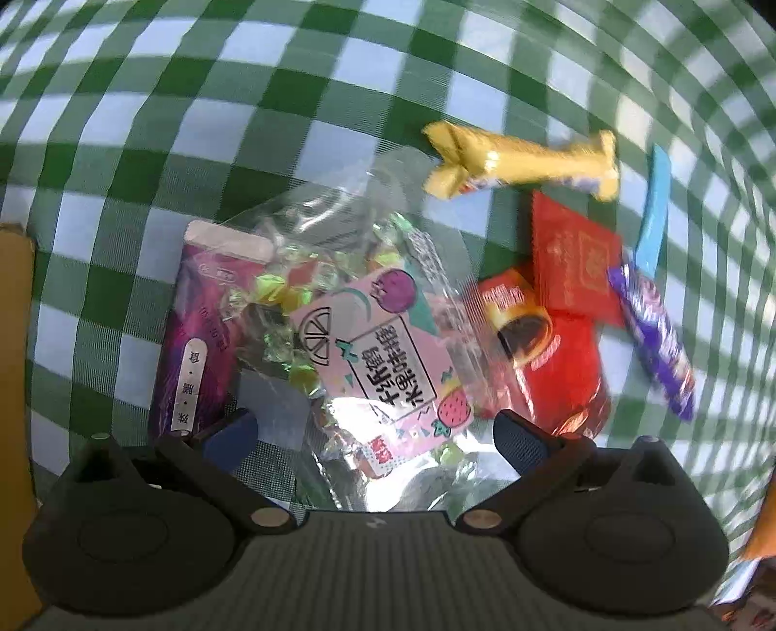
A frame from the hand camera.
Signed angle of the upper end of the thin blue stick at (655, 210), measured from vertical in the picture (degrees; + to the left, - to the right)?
-8

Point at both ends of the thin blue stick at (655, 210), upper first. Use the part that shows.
(662, 146) and (643, 274)

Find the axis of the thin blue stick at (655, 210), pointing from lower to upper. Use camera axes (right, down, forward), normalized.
[0.42, -0.91, 0.06]

